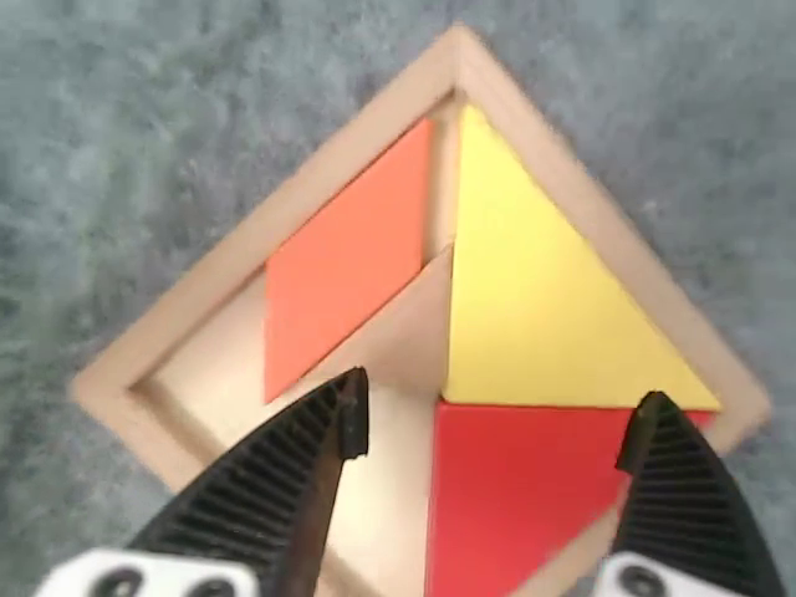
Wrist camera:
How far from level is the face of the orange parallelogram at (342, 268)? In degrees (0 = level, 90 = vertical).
3 deg.
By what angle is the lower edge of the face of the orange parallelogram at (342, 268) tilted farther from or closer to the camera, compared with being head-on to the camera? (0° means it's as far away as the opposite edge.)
3 deg farther from the camera.
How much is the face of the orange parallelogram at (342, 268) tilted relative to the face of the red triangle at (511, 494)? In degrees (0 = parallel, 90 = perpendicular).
3 deg.
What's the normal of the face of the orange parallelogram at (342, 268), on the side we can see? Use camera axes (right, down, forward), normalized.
x=0.00, y=0.11, z=-0.99
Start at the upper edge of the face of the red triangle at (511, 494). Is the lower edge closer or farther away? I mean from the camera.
Farther away.
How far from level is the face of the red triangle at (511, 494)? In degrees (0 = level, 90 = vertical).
2 deg.
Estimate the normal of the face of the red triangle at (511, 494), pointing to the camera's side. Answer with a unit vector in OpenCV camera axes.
x=0.04, y=0.14, z=-0.99
